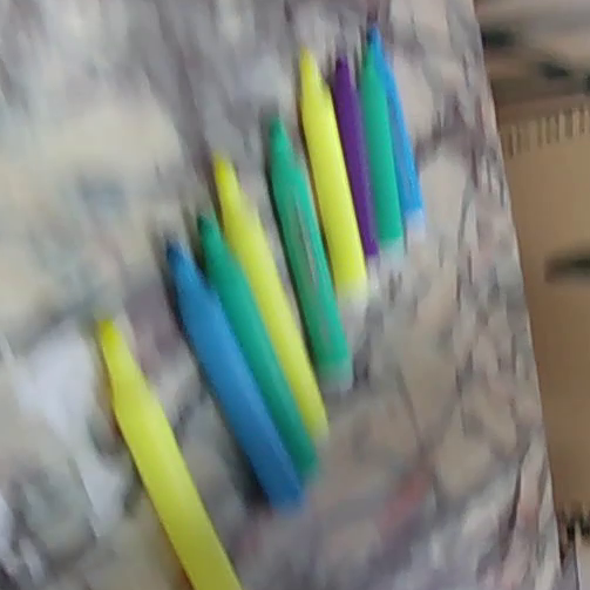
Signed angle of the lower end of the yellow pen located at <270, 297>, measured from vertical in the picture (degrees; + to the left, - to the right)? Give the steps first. Ends: lower <324, 436>; upper <219, 157>
Result: -21
